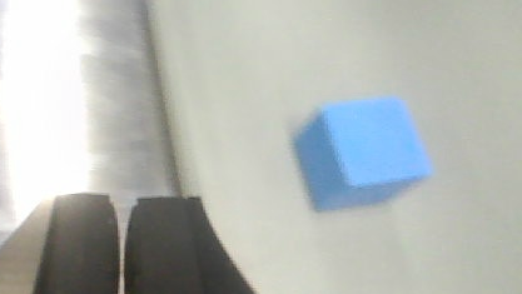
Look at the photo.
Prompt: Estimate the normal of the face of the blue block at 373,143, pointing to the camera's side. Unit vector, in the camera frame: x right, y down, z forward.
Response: x=0.28, y=-0.44, z=-0.85

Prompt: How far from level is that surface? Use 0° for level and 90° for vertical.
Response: 1°.

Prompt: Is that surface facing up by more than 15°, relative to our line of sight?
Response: Yes.

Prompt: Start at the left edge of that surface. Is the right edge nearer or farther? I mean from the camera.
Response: Farther.

